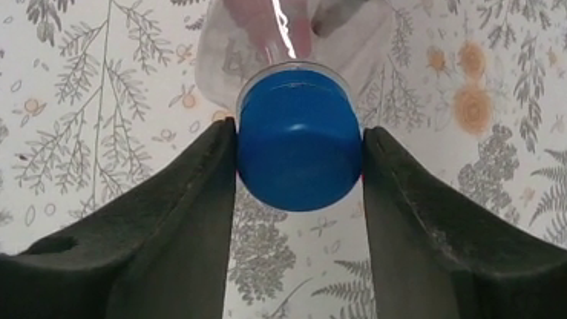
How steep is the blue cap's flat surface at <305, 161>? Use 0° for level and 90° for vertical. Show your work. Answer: Normal (right, down, forward): [0.09, 0.60, -0.79]
Up: [0.41, -0.01, -0.91]
Result: 41°
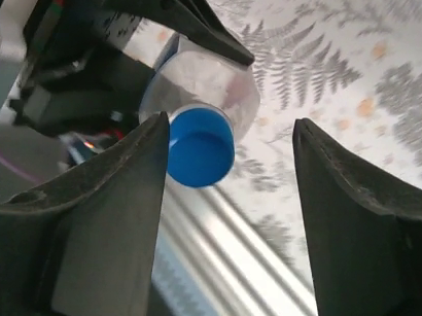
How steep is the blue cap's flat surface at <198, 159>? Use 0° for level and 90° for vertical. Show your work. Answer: Normal (right, down, forward): [-0.02, 0.40, -0.91]
Up: [-0.57, -0.10, -0.82]
Result: 44°
